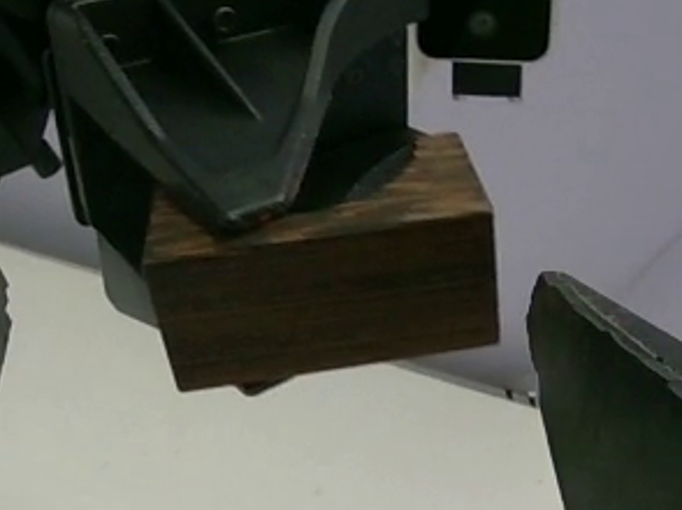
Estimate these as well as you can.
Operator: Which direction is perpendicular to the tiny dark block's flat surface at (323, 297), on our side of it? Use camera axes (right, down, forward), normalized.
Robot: [0.08, 0.50, -0.86]
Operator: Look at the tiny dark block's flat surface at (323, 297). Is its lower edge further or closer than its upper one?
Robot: Further.
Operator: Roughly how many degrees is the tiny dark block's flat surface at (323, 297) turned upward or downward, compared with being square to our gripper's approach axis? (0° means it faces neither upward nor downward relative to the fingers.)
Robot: Up by 25°.
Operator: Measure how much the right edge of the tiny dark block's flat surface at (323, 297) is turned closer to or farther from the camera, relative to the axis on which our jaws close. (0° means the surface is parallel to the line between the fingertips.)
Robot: Farther by 3°.
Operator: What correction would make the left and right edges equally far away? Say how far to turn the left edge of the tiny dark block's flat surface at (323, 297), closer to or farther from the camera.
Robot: Turn it farther from the camera by 4°.
